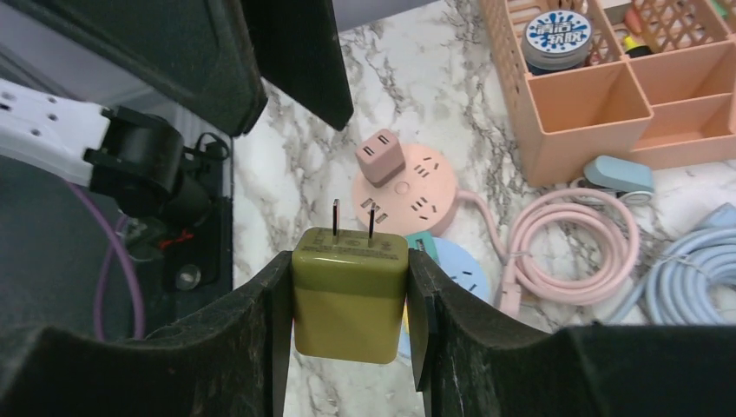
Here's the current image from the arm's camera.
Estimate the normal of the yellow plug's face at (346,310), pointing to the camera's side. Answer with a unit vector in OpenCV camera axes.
[-0.08, 0.35, -0.93]
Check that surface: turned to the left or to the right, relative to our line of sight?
to the left
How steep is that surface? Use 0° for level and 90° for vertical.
48 degrees
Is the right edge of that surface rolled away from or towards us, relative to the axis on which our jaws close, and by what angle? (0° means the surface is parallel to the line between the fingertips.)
5 degrees towards us
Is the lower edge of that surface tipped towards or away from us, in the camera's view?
away from us
